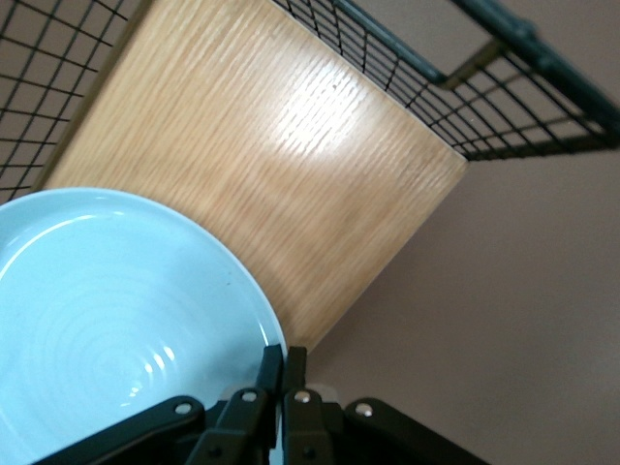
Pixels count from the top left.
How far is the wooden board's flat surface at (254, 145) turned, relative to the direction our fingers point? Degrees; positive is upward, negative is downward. -3
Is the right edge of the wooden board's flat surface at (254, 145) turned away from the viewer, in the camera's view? nope
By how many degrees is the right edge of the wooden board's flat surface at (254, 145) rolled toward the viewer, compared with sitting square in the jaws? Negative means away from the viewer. 4
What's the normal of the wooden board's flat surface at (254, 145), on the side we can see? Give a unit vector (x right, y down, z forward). (-0.07, 0.17, -0.98)
